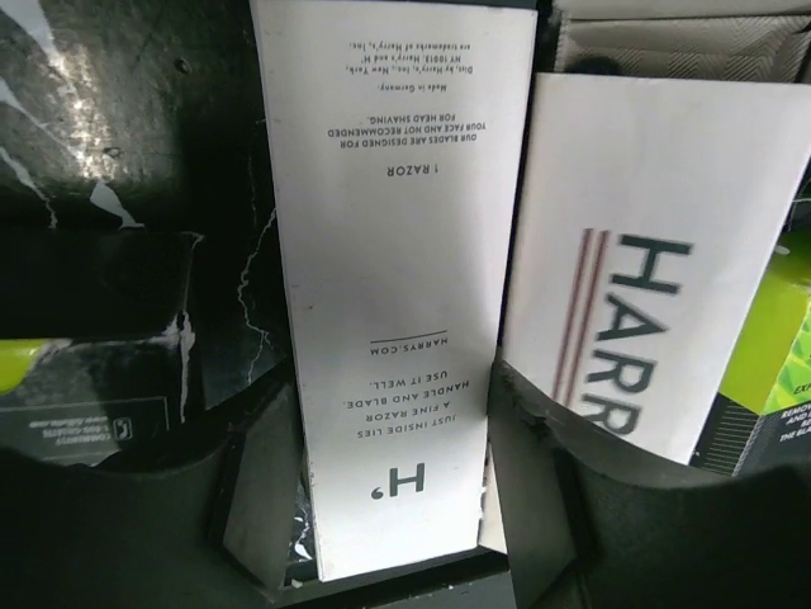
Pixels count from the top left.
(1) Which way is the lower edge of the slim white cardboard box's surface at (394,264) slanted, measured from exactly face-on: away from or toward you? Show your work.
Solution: Normal (right, down, forward): x=0.28, y=0.44, z=-0.86
Result: away
